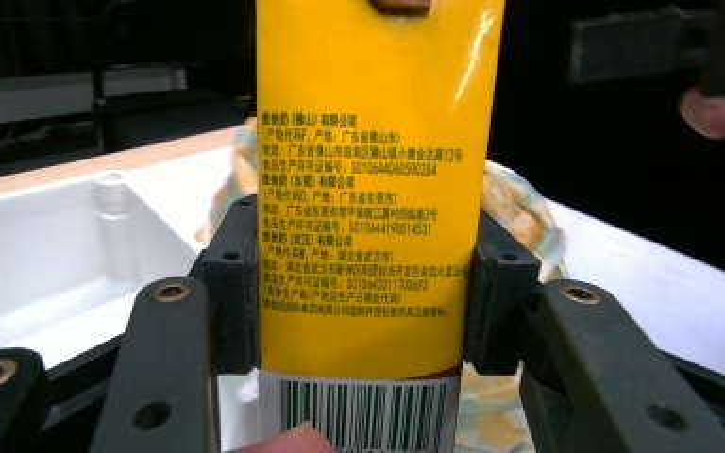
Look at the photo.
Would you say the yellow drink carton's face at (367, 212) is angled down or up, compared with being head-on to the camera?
Down.

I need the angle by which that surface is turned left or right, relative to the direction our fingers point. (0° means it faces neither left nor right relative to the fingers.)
0 degrees.

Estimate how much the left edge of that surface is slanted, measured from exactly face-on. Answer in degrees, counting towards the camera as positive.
6

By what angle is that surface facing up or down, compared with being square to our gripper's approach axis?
Up by 7 degrees.

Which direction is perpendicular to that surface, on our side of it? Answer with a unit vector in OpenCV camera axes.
x=0.09, y=0.18, z=-0.98

